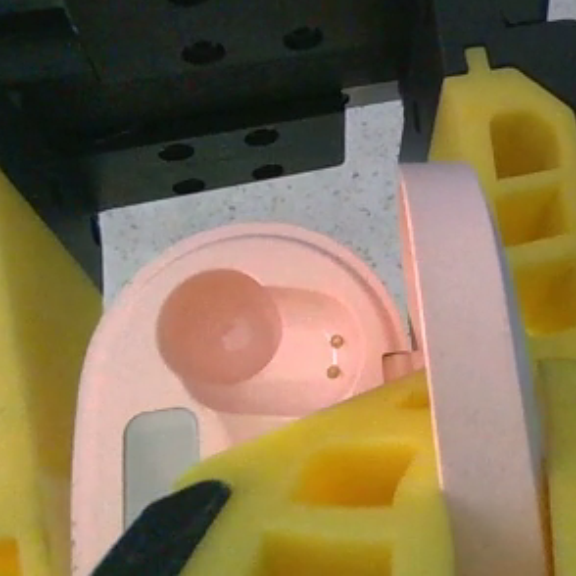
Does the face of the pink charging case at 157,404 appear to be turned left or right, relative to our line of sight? Left.
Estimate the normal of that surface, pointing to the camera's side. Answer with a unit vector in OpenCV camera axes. (-0.09, -0.13, -0.99)
